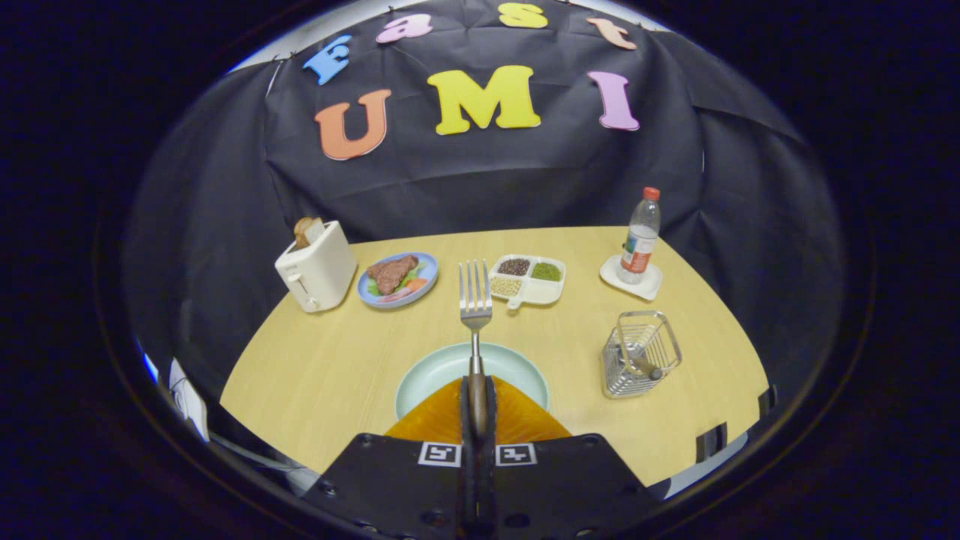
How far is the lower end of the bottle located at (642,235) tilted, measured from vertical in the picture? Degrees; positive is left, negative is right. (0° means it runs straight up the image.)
15

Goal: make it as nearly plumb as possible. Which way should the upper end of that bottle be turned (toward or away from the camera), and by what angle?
Turn it toward the camera by 7°.

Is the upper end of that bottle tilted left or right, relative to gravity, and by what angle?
Right by 2°.

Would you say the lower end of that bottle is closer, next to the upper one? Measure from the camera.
Nope.

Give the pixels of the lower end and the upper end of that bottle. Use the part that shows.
(626,283) and (652,187)

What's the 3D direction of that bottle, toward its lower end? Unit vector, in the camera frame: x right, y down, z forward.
x=0.01, y=0.87, z=0.49

